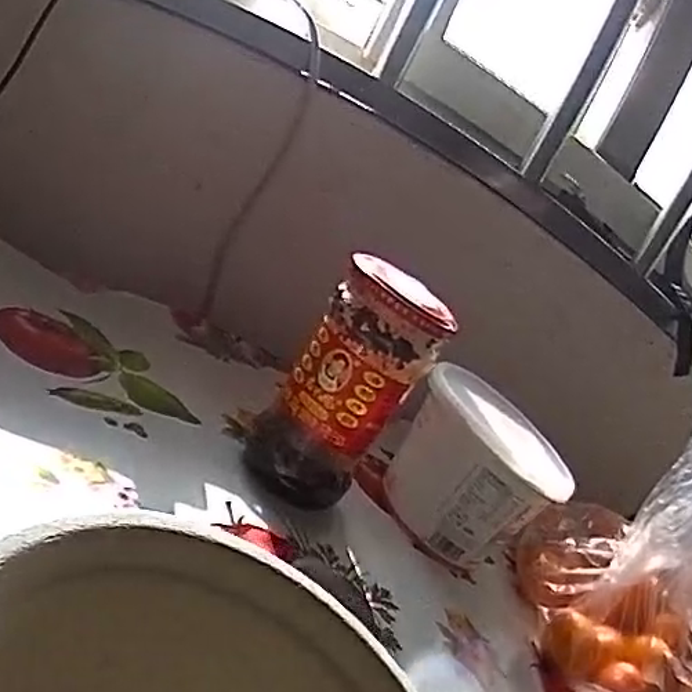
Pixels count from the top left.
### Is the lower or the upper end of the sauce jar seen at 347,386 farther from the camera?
Lower

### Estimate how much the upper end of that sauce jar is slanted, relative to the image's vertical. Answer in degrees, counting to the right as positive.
31

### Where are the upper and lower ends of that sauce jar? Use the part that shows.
410,274 and 278,496

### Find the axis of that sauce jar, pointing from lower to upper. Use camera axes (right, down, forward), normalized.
[0.50, -0.82, -0.27]

